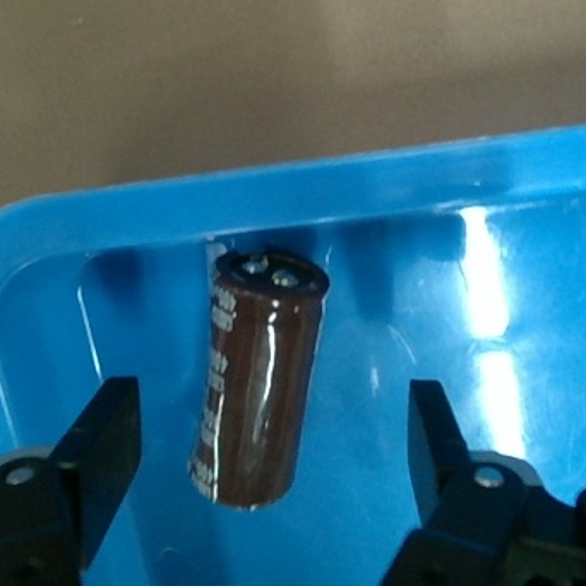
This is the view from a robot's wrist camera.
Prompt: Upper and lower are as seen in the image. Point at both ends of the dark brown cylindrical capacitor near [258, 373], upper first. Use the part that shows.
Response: [274, 251] and [240, 507]

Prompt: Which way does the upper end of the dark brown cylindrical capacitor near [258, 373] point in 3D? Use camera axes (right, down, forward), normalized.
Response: [0.13, -0.92, -0.38]

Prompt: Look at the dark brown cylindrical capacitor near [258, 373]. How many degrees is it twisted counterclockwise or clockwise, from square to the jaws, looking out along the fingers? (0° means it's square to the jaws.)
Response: 9° clockwise

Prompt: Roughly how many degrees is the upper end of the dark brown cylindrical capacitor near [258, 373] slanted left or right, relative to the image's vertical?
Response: 7° right

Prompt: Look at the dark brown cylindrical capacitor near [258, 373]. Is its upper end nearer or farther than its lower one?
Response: nearer

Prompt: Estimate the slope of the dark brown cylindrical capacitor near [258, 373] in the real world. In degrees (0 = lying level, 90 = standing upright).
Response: 2°

